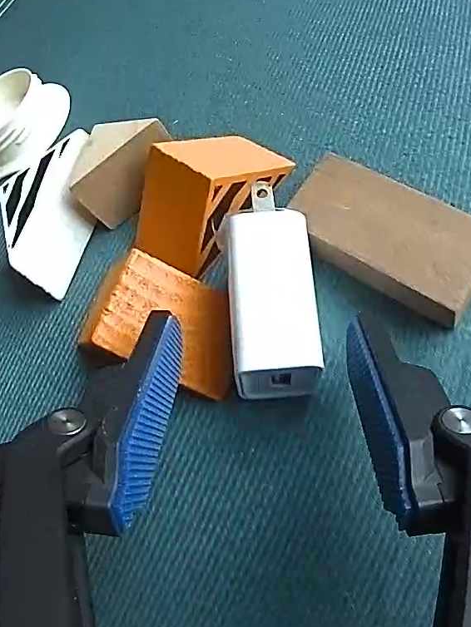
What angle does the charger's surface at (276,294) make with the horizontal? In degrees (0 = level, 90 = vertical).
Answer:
15°
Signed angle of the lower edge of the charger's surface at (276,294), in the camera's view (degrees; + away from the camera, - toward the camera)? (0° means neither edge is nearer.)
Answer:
-23
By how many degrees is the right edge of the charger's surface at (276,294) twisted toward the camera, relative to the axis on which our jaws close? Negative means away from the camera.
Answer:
2
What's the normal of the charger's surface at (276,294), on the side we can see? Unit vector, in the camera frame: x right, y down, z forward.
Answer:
(-0.10, -0.36, -0.93)
